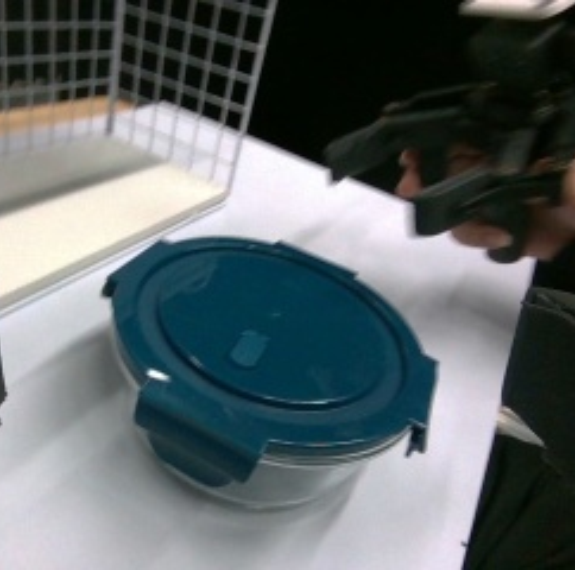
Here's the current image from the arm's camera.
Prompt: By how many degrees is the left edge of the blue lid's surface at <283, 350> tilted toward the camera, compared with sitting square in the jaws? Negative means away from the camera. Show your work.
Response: Normal (right, down, forward): [0.28, -0.81, -0.52]
Line between the fingertips: [0.99, 0.01, 0.16]
Result: 11

